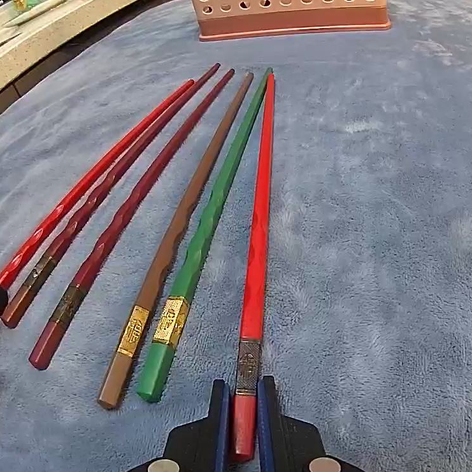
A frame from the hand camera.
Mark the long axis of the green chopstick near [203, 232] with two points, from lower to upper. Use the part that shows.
[144, 400] and [270, 68]
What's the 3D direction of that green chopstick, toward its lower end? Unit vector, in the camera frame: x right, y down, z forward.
(-0.22, 0.72, -0.65)
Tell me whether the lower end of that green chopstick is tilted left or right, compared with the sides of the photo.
Left.
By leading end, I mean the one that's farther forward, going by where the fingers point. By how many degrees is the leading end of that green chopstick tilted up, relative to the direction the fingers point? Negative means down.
42
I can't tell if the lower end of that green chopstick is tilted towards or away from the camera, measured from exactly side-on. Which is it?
Towards.
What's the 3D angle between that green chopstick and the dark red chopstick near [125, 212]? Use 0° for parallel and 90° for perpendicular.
6 degrees.
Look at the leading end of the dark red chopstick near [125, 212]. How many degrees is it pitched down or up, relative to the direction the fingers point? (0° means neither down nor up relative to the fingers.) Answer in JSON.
{"direction": "up", "degrees": 44}
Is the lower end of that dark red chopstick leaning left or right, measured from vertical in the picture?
Left.
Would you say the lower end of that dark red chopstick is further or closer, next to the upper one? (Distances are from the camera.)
Closer.
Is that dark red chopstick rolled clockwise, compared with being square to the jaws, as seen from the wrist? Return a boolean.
True
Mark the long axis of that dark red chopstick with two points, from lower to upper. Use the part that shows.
[35, 367] and [233, 69]
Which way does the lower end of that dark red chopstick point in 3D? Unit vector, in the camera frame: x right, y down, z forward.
(-0.32, 0.73, -0.60)
